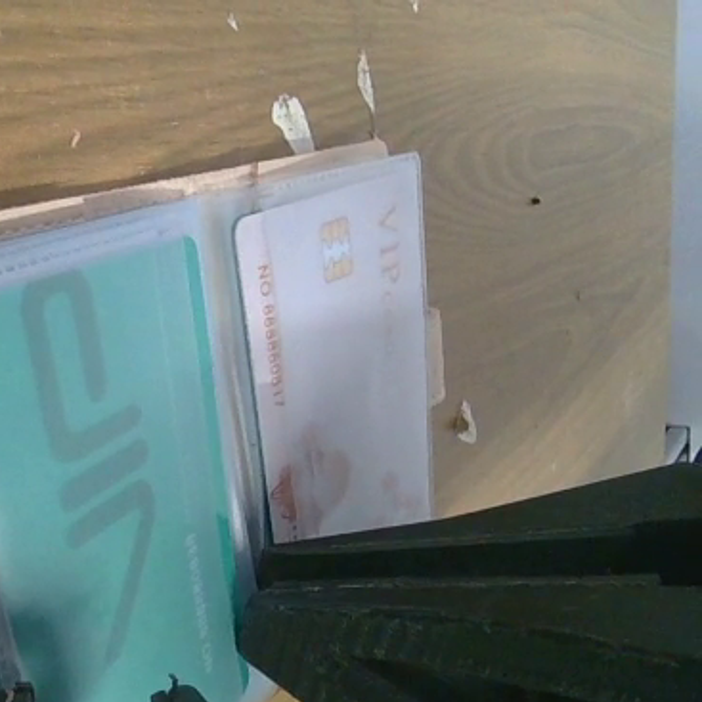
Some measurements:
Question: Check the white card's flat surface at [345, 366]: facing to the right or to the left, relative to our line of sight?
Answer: right

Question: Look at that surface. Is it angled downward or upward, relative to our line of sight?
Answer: down

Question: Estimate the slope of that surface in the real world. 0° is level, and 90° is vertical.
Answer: 8 degrees

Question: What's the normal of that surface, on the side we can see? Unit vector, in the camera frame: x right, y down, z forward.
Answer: (0.84, 0.07, -0.54)

